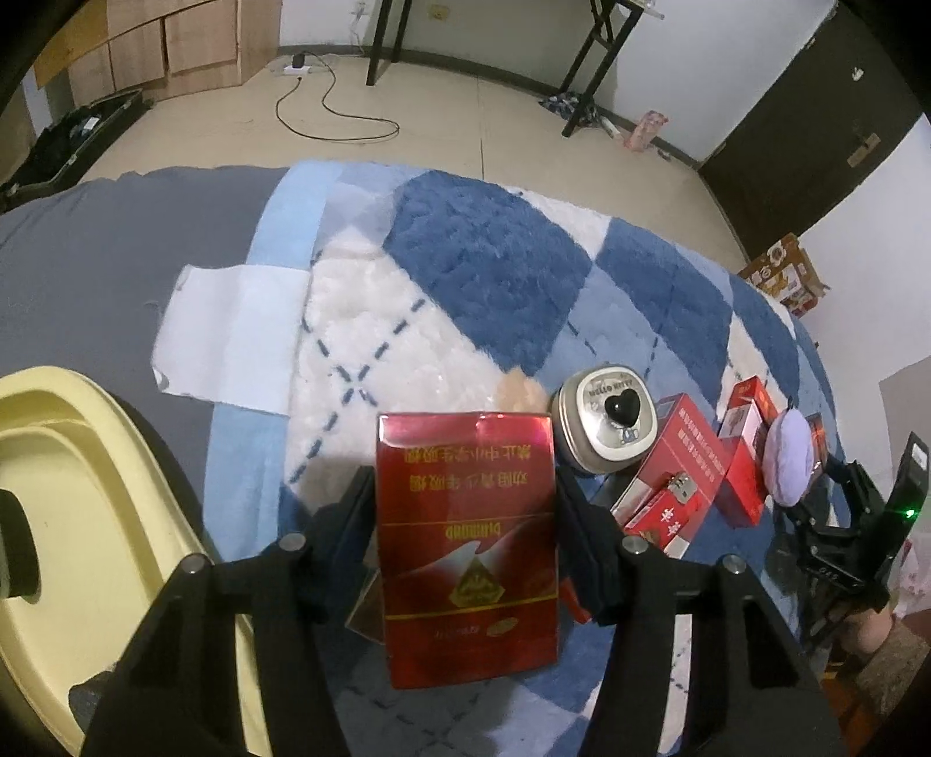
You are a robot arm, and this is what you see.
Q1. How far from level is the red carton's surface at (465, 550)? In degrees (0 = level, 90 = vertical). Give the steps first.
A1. Normal (right, down, forward): x=0.25, y=-0.28, z=-0.93
Up: x=0.25, y=-0.30, z=-0.92
Result: 1°

